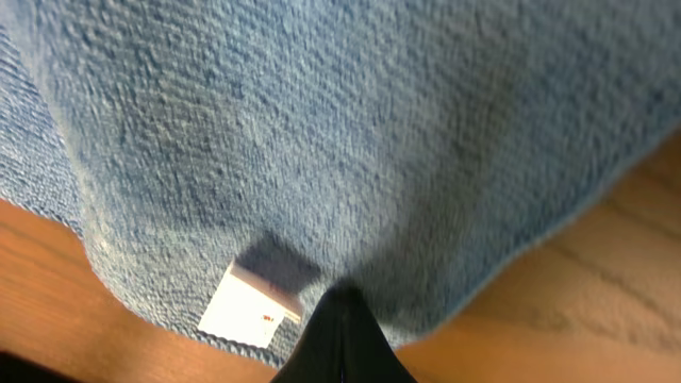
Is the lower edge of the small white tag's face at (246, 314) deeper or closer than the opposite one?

deeper

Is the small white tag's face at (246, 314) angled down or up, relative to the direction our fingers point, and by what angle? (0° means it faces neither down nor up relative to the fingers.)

6 deg down

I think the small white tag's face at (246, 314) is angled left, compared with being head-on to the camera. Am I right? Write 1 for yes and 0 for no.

1

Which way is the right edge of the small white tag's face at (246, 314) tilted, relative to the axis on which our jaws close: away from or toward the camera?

toward

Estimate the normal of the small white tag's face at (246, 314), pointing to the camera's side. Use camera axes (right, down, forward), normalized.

[-0.17, 0.50, -0.85]

